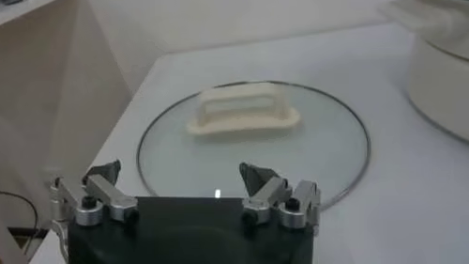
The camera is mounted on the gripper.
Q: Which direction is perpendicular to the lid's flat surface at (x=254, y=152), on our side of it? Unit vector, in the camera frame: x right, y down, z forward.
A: (-0.13, -0.78, -0.61)
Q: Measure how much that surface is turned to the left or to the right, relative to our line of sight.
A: 8 deg left
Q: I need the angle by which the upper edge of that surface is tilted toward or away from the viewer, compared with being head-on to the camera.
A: 48 deg away
